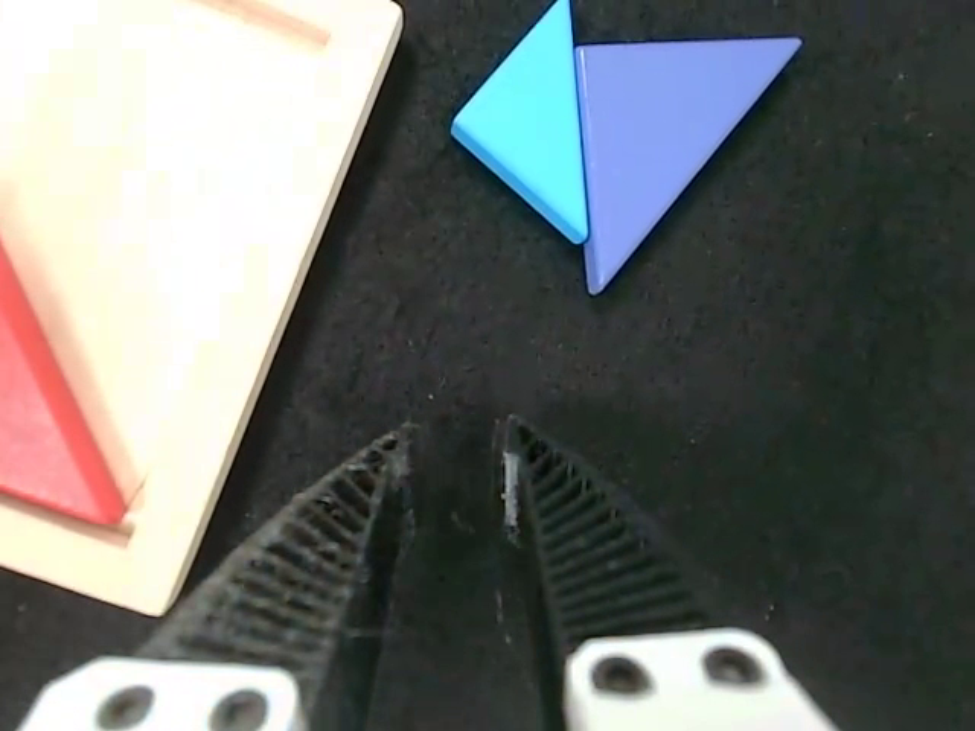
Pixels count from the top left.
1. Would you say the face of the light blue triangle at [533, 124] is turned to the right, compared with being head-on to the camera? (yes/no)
Yes.
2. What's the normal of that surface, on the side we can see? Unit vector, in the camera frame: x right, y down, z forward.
(0.11, 0.00, -0.99)
